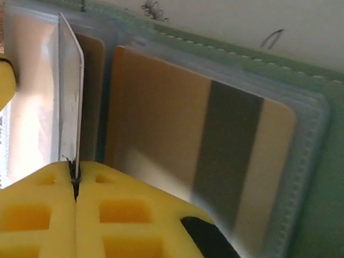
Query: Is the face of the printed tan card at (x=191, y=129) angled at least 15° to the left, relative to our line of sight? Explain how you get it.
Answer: Normal (right, down, forward): x=-0.64, y=0.21, z=-0.74
Result: yes
